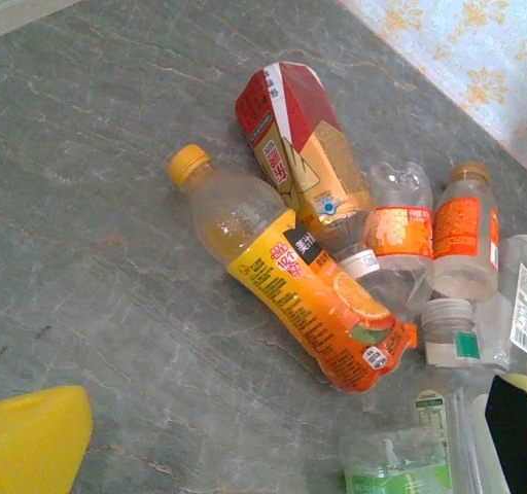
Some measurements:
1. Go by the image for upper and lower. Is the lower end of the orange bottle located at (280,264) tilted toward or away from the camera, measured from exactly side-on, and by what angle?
Toward the camera by 3 deg
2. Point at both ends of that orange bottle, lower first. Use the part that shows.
(385,377) and (177,153)
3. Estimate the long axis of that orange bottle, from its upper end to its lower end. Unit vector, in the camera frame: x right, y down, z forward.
(0.68, 0.73, -0.10)
